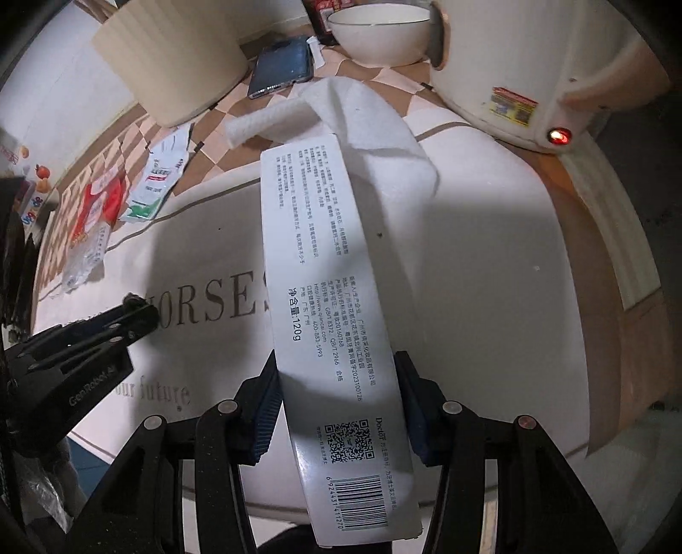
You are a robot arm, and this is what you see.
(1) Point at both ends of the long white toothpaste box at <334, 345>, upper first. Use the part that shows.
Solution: <300, 138> and <373, 546>
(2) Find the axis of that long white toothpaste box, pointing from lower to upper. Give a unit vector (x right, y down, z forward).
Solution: x=-0.18, y=-0.92, z=0.36
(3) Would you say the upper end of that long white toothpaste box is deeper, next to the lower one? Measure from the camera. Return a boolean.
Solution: True
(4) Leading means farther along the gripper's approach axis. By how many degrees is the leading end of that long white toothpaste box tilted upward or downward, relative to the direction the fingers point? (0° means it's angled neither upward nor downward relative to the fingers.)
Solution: 56 degrees up
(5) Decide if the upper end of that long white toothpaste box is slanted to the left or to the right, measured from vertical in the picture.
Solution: Left
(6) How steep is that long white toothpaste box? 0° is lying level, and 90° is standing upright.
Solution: 2 degrees
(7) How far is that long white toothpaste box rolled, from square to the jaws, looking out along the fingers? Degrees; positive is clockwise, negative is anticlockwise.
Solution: -12
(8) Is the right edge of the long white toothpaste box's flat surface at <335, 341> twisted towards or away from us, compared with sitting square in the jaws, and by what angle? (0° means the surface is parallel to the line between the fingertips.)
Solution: 2 degrees towards
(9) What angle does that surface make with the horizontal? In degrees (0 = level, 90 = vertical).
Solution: 11 degrees
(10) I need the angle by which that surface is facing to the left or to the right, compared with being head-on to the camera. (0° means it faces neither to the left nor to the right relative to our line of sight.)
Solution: 3 degrees left
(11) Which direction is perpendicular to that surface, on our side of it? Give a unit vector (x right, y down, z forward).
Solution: x=-0.03, y=-0.36, z=-0.93
